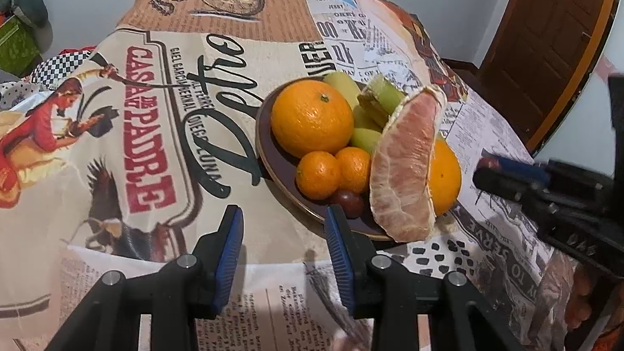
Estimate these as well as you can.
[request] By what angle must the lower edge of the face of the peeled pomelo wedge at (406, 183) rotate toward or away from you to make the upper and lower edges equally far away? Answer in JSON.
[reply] {"turn": "toward", "degrees": 5}
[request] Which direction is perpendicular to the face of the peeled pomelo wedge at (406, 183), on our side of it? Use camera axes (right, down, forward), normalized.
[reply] x=-0.33, y=0.05, z=-0.94
